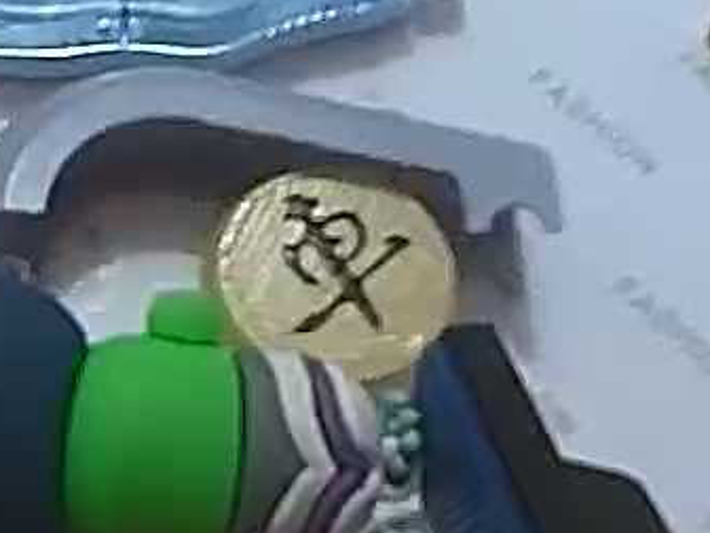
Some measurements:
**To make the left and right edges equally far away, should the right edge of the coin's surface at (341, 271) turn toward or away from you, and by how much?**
Turn it toward me by 13°.

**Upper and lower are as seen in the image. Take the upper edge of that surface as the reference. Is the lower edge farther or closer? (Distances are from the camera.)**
Closer.

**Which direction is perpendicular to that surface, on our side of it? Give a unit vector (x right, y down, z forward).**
(0.21, -0.38, -0.90)

